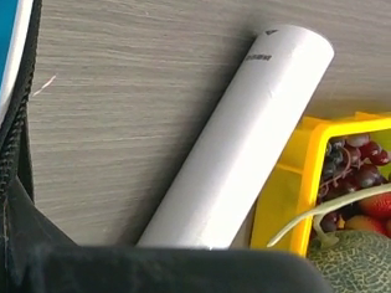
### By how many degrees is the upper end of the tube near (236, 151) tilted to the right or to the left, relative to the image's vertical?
right by 30 deg

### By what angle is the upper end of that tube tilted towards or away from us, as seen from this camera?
away by 20 deg

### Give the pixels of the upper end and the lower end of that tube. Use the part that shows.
(306, 28) and (170, 265)

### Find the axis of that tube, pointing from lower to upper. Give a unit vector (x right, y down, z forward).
(0.47, -0.83, 0.30)

